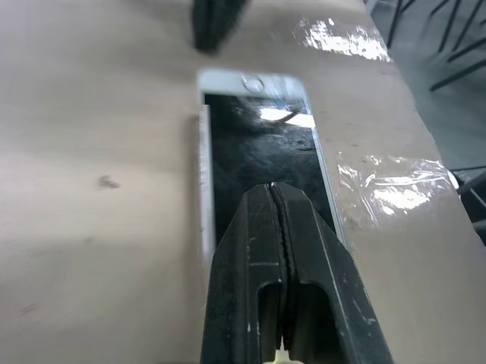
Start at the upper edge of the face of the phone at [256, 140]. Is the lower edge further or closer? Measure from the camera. closer
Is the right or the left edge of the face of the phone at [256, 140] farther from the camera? the right edge
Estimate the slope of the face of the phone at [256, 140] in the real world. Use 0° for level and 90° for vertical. 3 degrees
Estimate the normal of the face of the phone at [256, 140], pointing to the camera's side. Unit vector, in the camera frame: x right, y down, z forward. (0.21, -0.52, -0.83)
